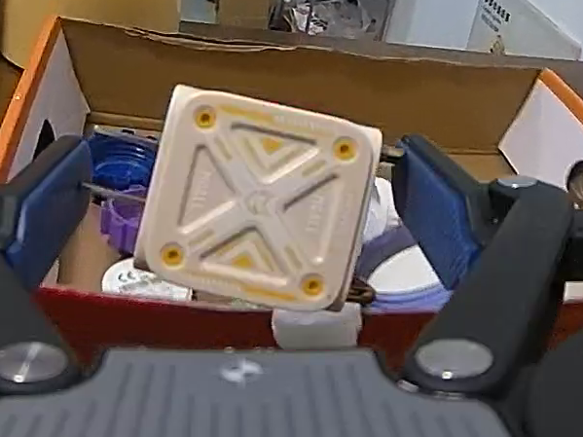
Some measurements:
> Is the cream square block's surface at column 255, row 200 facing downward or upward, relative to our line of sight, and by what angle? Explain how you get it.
Normal (right, down, forward): [0.04, -0.03, -1.00]
Result: upward by 3°
